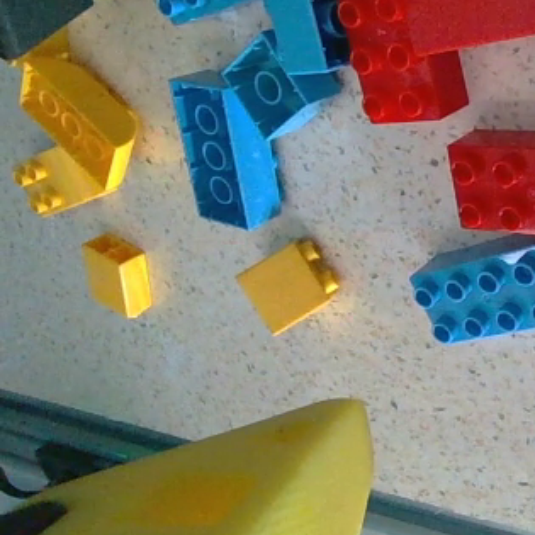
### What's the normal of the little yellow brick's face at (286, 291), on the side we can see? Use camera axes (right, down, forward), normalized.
[-0.17, 0.10, -0.98]

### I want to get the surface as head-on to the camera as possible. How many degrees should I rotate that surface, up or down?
Turn it 8 deg up.

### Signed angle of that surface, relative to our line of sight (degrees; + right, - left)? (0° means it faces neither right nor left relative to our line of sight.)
-8

